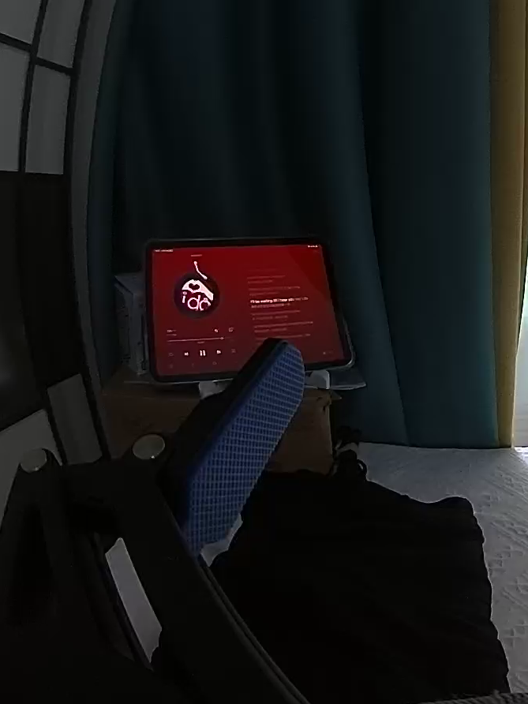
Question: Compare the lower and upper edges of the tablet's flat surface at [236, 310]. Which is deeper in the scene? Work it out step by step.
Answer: Normal (right, down, forward): x=0.04, y=-0.26, z=-0.96
Result: upper

